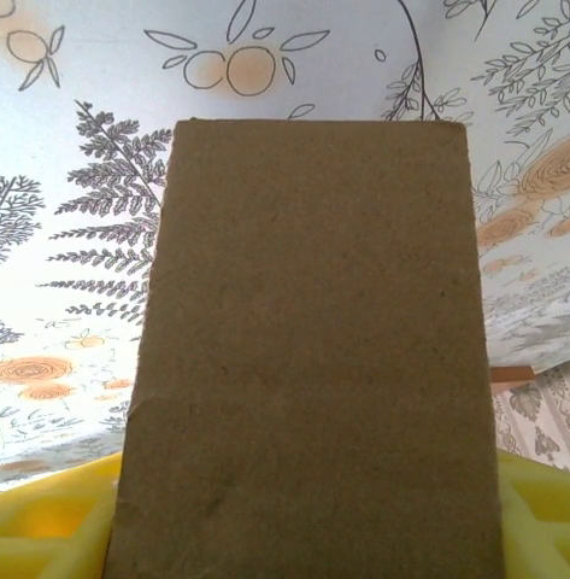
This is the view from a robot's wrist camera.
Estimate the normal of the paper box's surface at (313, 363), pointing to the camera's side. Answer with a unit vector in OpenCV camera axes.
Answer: x=-0.03, y=-0.25, z=-0.97
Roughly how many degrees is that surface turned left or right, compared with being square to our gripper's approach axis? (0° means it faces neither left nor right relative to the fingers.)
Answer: 1° left.
